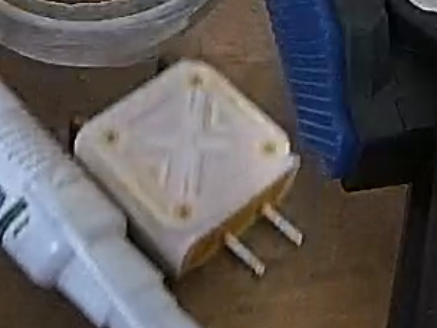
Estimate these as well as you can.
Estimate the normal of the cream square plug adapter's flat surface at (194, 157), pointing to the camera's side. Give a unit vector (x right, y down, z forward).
x=0.12, y=-0.40, z=-0.91

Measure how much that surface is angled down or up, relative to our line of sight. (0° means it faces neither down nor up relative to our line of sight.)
24° up.

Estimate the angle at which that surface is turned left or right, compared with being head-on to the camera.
6° right.

